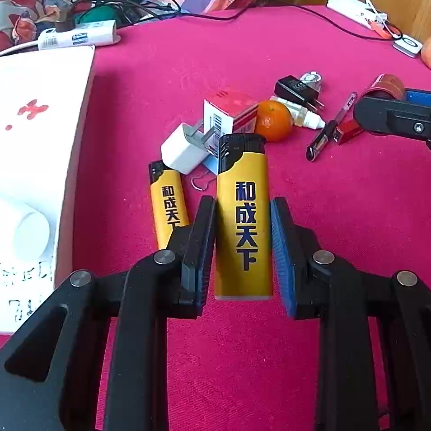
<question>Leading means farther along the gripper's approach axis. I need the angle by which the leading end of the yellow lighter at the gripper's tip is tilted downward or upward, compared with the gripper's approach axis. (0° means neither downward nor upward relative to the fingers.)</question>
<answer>43 deg upward</answer>
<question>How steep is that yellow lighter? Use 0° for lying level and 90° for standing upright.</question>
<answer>14 deg</answer>
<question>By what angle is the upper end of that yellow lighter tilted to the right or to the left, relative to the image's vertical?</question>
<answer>2 deg to the left</answer>
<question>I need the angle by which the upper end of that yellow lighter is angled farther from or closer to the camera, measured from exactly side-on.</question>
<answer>17 deg farther from the camera</answer>
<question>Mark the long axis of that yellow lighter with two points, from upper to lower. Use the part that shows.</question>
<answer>(241, 133) and (247, 300)</answer>
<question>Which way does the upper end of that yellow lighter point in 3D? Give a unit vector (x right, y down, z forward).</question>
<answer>[0.01, -0.96, 0.27]</answer>
